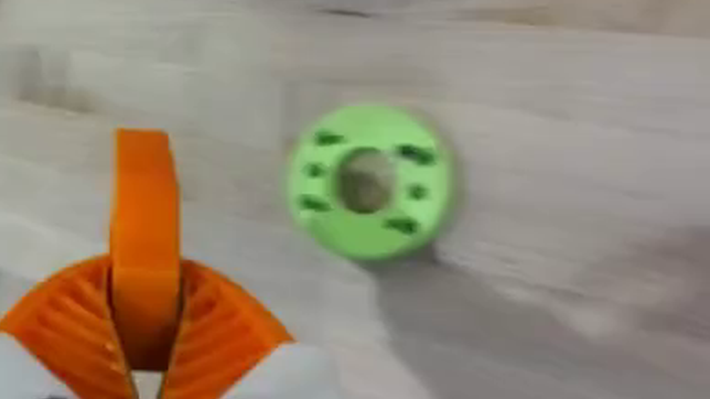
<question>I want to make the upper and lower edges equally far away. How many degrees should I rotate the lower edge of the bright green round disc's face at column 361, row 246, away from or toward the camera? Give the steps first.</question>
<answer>Normal (right, down, forward): (-0.24, -0.09, -0.97)
Result: Turn it away from the camera by 2 degrees</answer>
